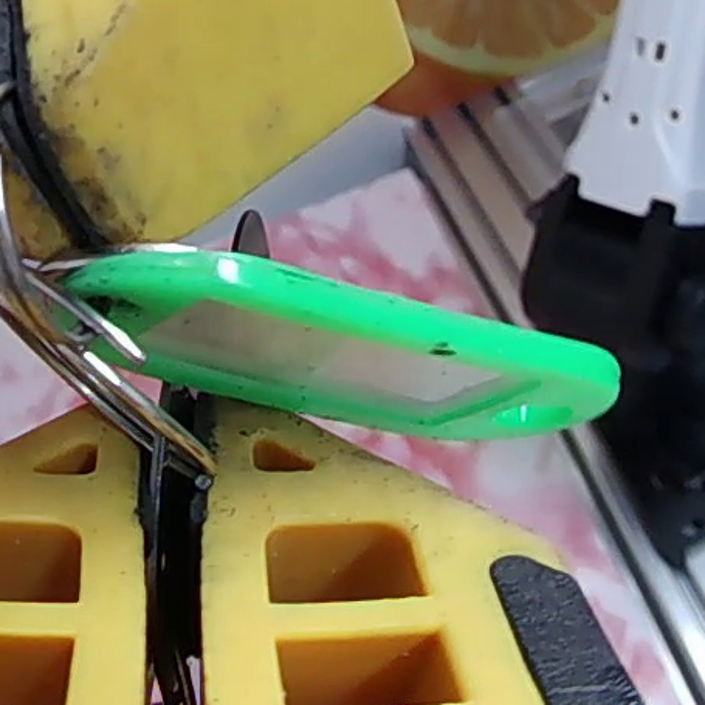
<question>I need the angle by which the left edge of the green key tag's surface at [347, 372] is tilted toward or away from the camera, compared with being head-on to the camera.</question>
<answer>toward by 4 degrees</answer>
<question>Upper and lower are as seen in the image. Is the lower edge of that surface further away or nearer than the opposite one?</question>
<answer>further away</answer>
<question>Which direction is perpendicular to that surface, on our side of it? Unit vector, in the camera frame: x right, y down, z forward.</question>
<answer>(0.03, 0.91, -0.42)</answer>
